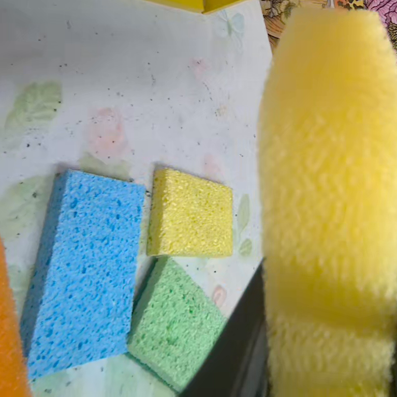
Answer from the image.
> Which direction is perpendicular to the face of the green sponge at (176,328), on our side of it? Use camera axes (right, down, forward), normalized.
x=0.78, y=-0.13, z=-0.61
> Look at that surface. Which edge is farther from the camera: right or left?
right
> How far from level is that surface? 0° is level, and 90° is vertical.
2°
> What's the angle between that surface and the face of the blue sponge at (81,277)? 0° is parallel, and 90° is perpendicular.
2°
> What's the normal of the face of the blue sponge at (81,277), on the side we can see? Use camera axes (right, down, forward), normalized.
x=0.80, y=-0.14, z=-0.59
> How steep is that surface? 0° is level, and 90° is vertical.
0°
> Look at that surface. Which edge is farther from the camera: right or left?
right
